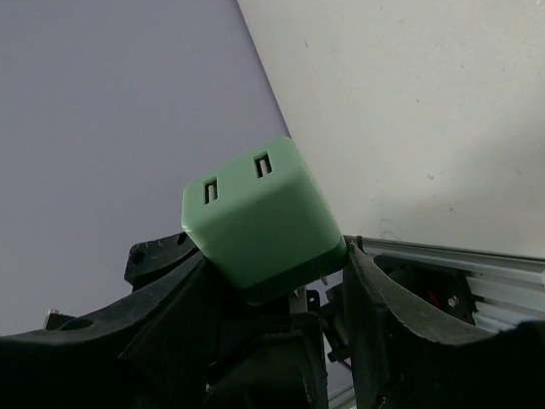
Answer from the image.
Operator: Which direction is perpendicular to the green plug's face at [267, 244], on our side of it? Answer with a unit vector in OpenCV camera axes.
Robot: [0.14, 0.56, -0.82]
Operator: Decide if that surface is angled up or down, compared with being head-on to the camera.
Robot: Down
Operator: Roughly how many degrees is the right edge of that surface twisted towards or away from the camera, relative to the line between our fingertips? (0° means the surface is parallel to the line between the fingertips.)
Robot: 11° away from the camera
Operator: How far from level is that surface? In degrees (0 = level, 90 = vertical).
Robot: 75°
